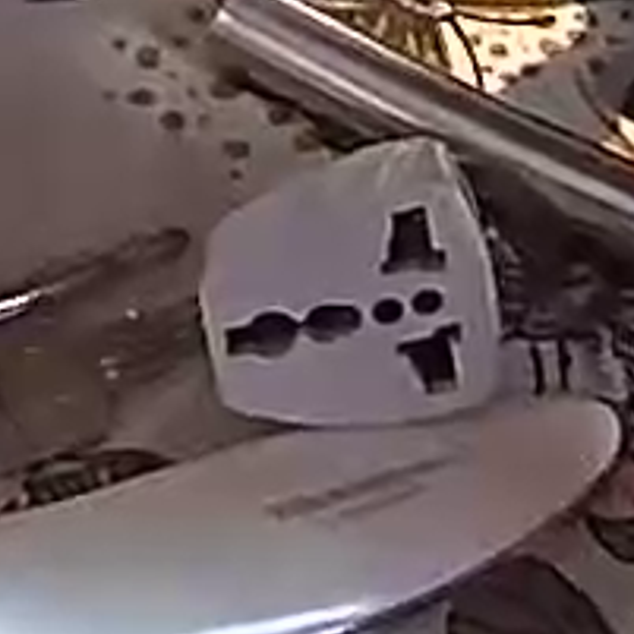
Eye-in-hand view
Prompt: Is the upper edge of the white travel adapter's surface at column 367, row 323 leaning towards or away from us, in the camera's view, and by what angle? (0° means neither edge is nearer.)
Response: Towards us by 18°

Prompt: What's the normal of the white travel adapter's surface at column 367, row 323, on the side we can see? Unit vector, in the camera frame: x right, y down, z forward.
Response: (0.02, 0.31, -0.95)

